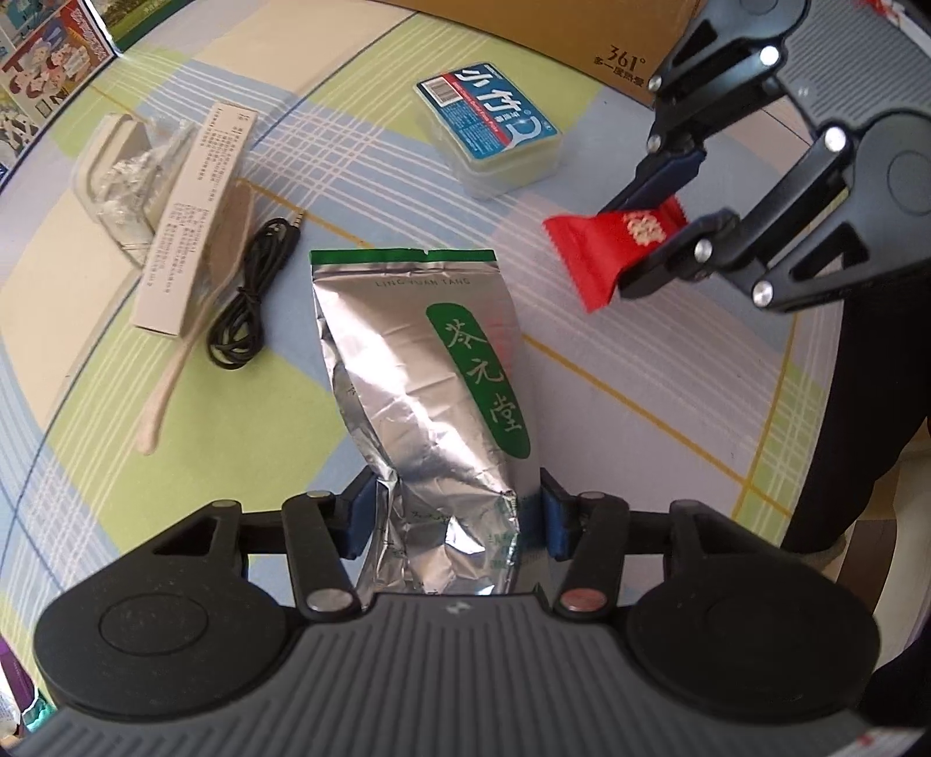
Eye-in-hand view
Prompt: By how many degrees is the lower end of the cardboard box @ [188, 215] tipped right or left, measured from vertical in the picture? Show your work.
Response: Ends: lower [155, 331]; upper [235, 104]
Result: 19 degrees left

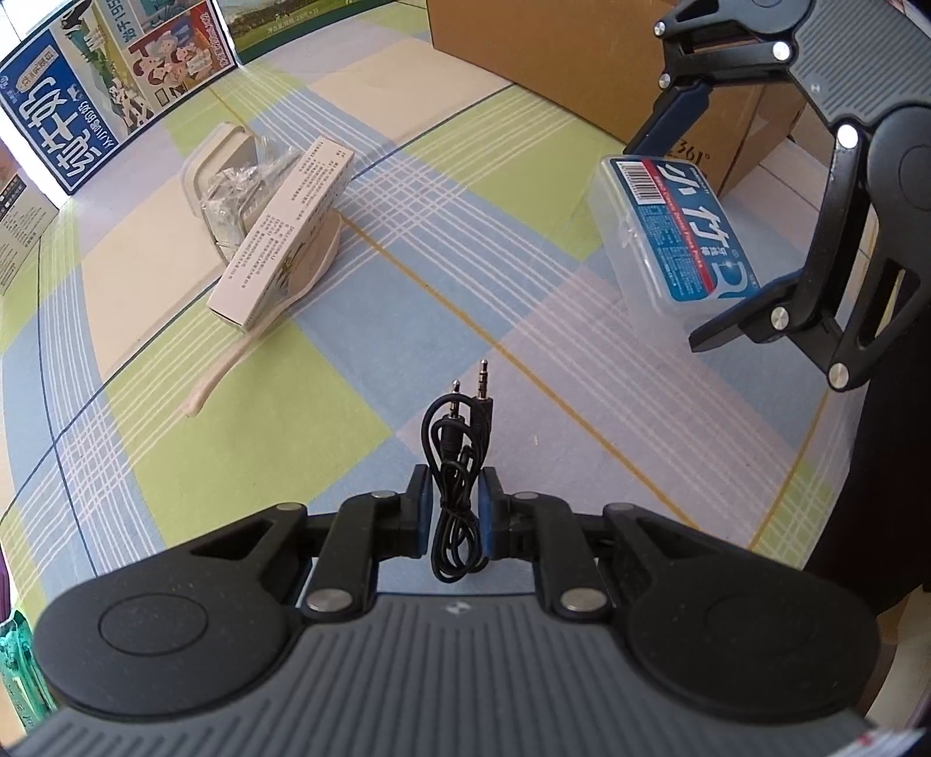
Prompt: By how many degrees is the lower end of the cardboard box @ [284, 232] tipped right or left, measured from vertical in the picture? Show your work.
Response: Ends: lower [233, 323]; upper [343, 145]
Result: 32 degrees left

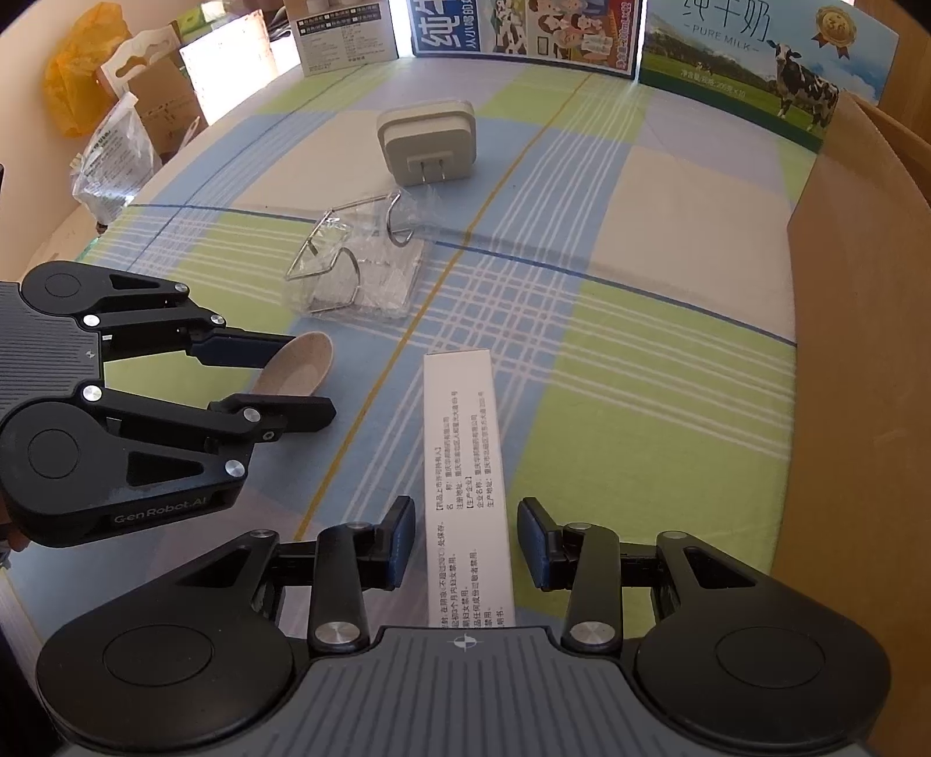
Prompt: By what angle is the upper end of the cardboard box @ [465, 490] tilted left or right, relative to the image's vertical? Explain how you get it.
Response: Ends: upper [458, 351]; lower [473, 629]
Result: 3 degrees left

